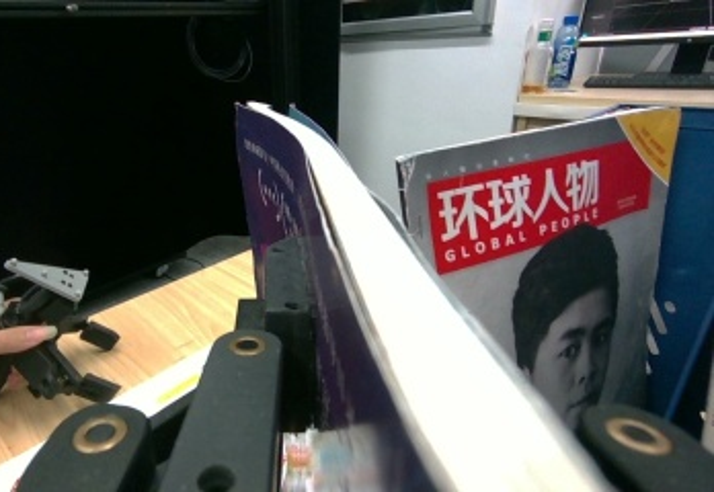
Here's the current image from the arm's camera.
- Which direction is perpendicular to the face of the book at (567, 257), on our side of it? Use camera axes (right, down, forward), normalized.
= [0.56, 0.12, -0.82]
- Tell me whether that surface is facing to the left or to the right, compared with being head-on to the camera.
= to the right
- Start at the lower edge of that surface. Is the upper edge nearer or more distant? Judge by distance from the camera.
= nearer
